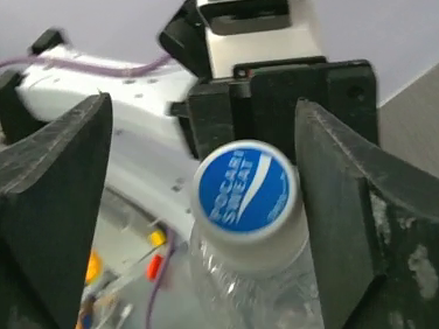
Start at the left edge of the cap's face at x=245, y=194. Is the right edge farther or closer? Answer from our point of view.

Closer

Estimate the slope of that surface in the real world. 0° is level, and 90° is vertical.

42°

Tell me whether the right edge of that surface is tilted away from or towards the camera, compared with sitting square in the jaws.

Towards the camera

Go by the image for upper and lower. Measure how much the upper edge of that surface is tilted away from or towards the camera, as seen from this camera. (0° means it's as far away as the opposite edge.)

19° away from the camera

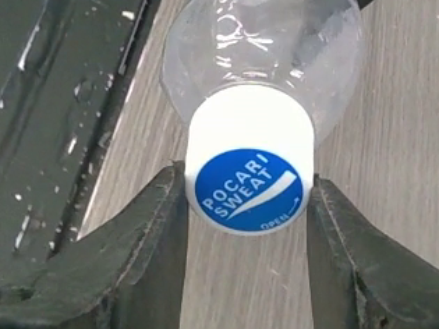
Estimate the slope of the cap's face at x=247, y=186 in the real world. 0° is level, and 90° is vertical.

56°

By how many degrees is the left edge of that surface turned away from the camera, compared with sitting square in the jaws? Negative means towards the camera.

3

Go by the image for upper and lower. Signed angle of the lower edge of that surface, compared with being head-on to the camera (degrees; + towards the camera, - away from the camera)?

-32

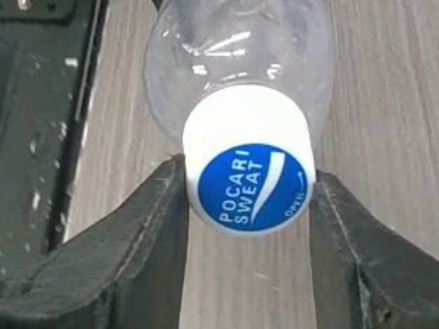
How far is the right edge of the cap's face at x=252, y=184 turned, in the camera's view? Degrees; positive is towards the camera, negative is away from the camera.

-4

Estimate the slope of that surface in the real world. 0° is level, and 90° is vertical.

55°

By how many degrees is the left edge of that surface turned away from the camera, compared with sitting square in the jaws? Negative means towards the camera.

-4

